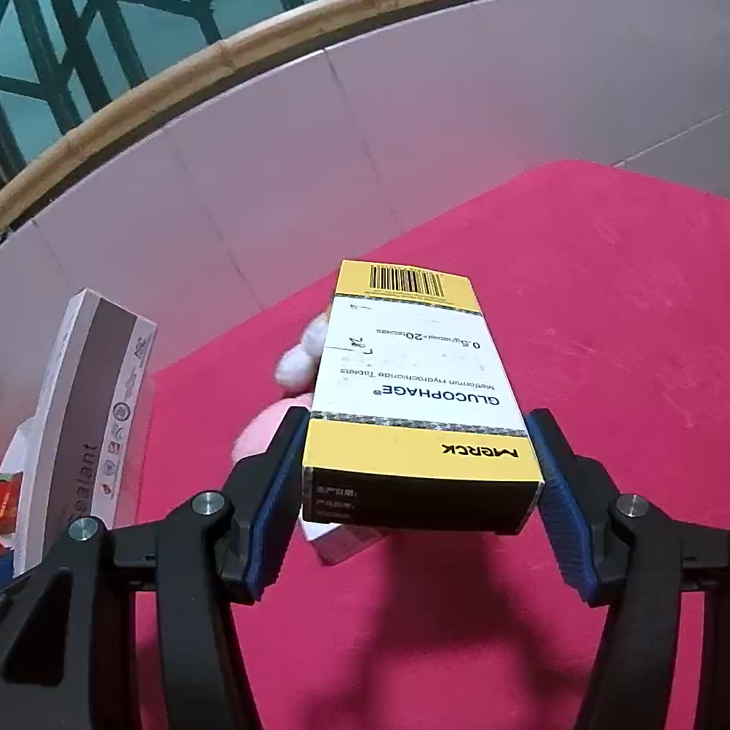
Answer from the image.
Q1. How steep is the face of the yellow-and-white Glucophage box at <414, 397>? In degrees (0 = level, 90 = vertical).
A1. 28°

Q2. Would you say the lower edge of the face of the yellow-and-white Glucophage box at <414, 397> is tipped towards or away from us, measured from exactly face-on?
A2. towards us

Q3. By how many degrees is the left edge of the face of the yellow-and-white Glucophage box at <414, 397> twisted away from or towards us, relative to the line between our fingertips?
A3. towards us by 6°

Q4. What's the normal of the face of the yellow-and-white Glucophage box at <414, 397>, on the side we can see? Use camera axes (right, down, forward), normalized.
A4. [0.05, -0.82, -0.56]

